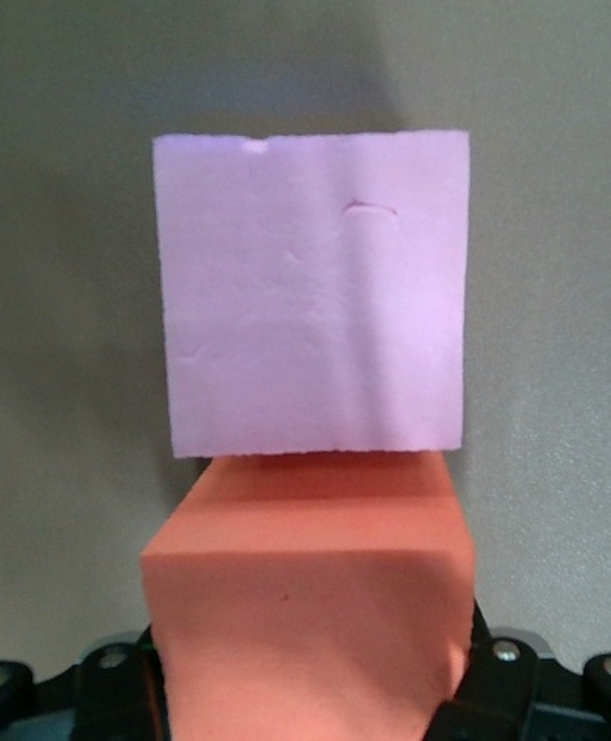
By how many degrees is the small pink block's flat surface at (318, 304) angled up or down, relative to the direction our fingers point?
3 degrees down

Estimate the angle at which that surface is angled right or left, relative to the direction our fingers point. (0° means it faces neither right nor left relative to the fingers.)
2 degrees left

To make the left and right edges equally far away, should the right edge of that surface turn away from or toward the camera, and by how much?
Turn it 5 degrees away from the camera

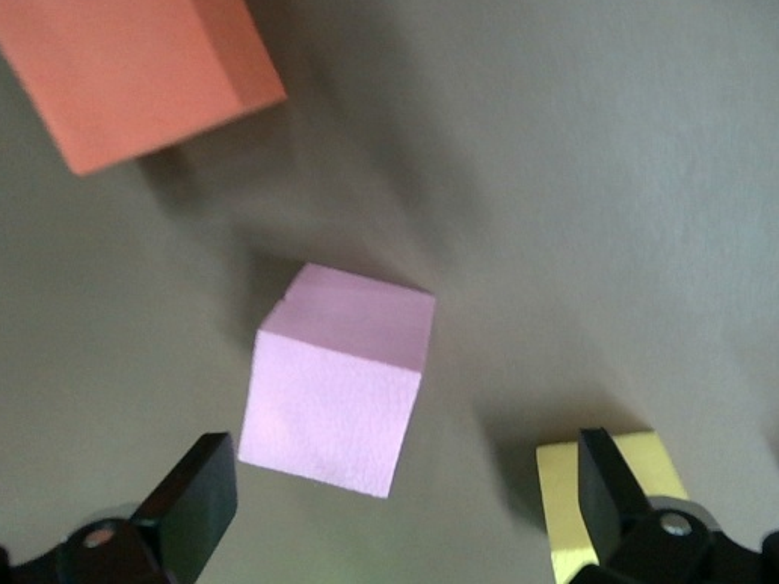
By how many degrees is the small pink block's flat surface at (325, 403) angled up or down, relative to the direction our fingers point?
10 degrees down

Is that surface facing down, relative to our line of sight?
Yes

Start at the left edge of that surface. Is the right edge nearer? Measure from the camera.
Yes

